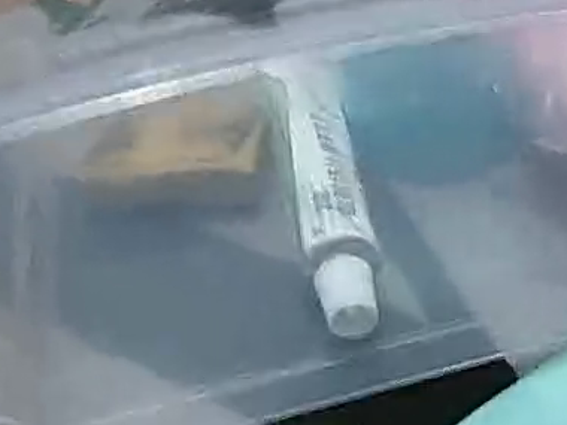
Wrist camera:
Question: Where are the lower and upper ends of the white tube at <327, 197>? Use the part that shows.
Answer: <359, 338> and <299, 56>

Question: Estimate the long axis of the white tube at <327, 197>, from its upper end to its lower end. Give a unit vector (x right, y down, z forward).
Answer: (0.20, 0.73, 0.65)

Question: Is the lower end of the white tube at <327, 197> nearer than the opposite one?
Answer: Nope.

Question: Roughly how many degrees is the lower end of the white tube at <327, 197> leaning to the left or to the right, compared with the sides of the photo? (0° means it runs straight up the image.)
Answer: 12 deg right.

